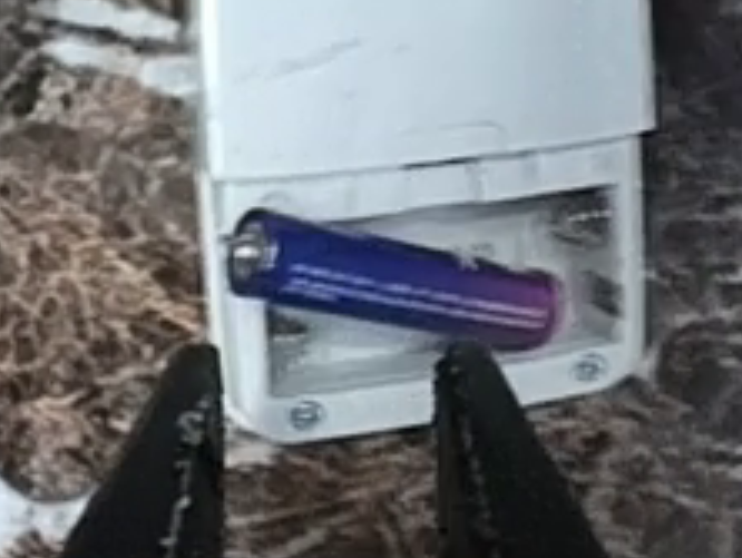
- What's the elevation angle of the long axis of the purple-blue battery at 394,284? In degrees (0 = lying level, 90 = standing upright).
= 8 deg.
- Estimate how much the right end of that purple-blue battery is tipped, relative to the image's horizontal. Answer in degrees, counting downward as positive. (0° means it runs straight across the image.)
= 13
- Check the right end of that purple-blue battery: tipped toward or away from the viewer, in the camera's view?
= Away.
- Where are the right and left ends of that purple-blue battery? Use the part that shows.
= 562,319 and 228,243
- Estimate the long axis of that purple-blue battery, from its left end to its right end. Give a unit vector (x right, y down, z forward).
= (0.87, 0.21, 0.44)
